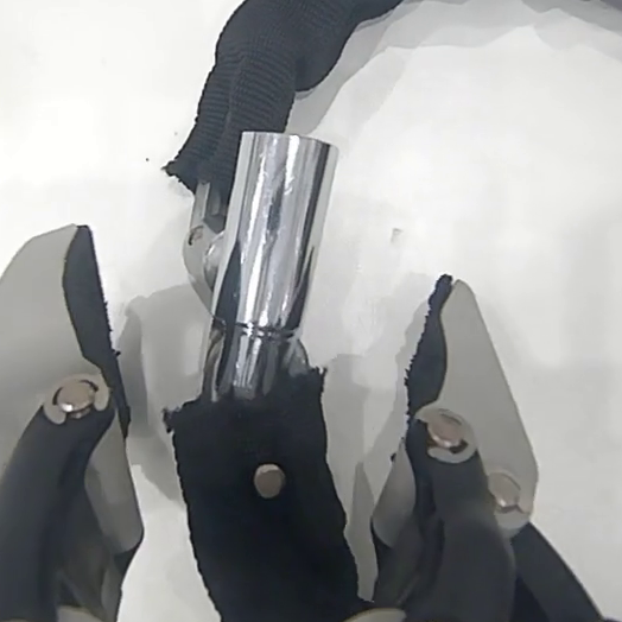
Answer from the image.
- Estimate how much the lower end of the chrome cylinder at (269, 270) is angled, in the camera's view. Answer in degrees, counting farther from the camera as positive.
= 4
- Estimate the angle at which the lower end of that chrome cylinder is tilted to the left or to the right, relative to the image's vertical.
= Left by 10 degrees.
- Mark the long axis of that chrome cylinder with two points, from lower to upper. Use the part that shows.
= (245, 404) and (294, 135)
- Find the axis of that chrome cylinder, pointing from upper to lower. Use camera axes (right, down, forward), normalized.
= x=-0.19, y=0.97, z=0.12
